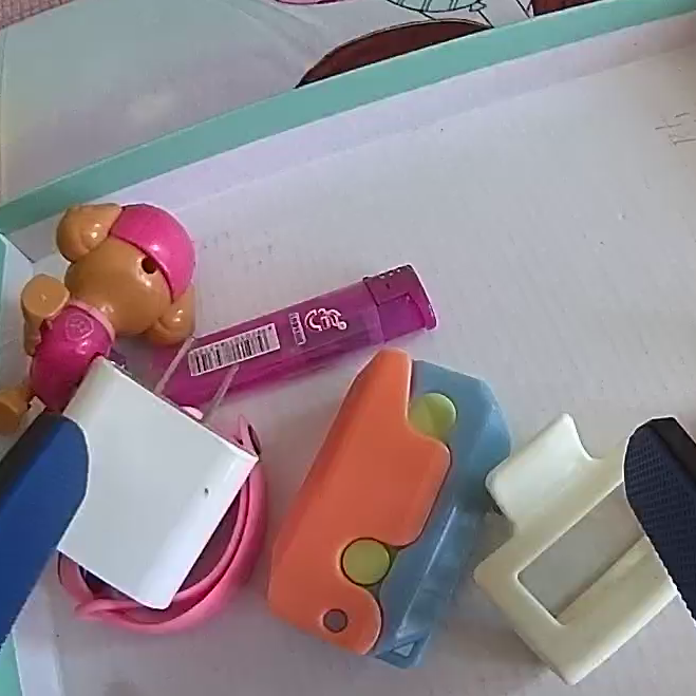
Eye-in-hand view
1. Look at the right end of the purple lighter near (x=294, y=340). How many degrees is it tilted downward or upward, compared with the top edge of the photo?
Up by 20 degrees
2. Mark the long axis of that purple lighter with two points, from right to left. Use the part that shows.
(x=426, y=290) and (x=161, y=387)
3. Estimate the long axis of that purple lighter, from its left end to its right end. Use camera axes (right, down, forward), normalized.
x=0.94, y=-0.35, z=-0.04
